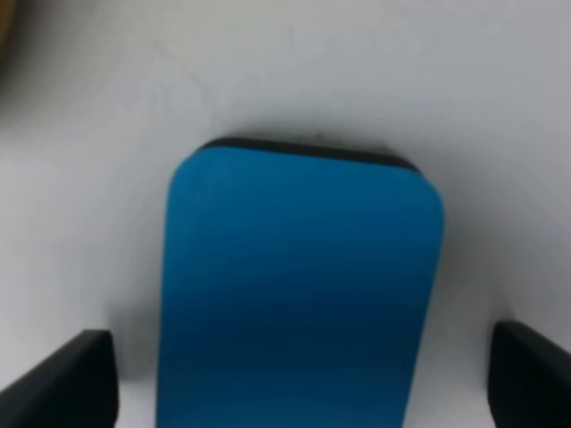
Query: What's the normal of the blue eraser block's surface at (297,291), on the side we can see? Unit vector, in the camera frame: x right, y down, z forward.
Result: (-0.01, 0.26, -0.96)
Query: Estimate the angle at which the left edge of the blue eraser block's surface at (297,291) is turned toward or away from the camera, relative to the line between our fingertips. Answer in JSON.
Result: {"direction": "away", "degrees": 2}
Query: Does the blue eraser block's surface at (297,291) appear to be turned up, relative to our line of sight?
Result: No
